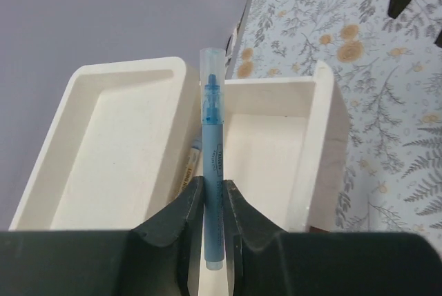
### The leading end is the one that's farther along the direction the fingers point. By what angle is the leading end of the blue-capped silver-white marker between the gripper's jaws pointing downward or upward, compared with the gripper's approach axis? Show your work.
Ends: upper <213, 48>; lower <213, 270>
Axis, lower to upper (right, down, forward): (0.00, -1.00, -0.02)
Fingers: (-0.01, -0.76, 0.65)
Result: 42° up.

